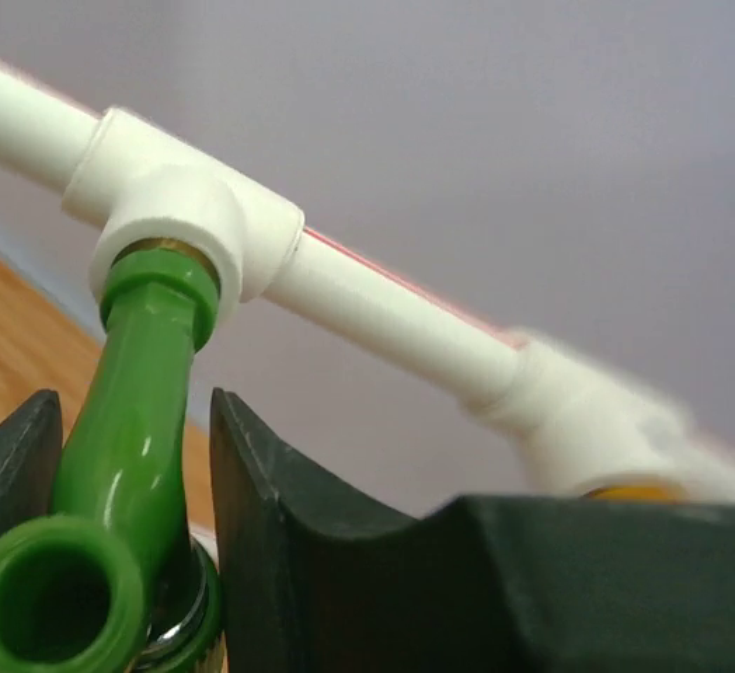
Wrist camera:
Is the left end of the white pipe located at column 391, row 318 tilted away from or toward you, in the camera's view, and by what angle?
toward me by 31 deg

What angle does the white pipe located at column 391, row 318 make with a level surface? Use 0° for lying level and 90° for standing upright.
1 deg

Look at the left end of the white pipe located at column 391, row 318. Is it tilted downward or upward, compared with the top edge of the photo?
upward

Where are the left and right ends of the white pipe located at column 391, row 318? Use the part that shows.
column 287, row 258 and column 509, row 386

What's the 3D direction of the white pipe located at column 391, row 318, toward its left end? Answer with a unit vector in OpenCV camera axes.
x=-0.75, y=-0.45, z=-0.48

